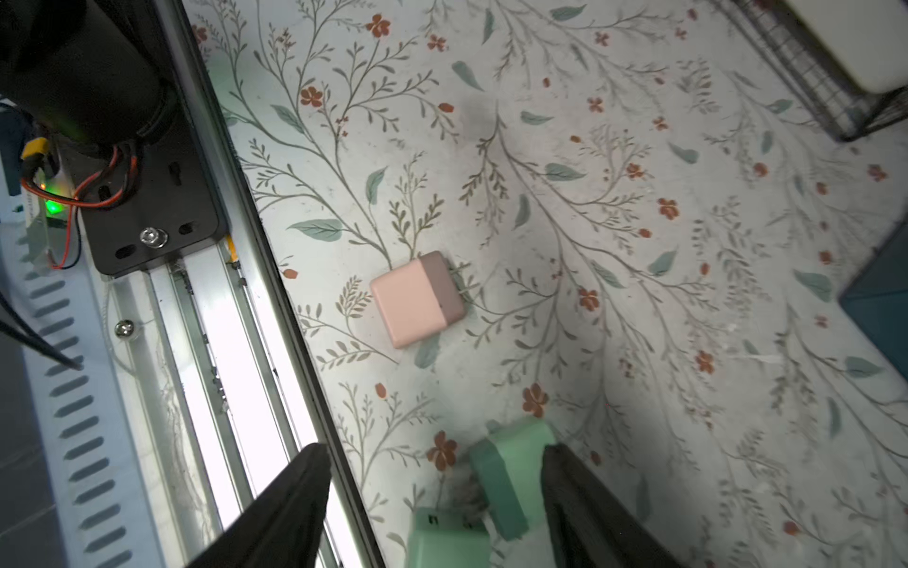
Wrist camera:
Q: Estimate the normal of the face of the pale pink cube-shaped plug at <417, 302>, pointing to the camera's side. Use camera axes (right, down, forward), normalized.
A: x=0.07, y=-0.20, z=-0.98
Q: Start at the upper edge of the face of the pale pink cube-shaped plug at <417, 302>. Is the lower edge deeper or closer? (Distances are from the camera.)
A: closer
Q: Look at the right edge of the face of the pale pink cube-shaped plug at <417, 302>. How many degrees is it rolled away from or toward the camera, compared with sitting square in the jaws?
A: away by 3°
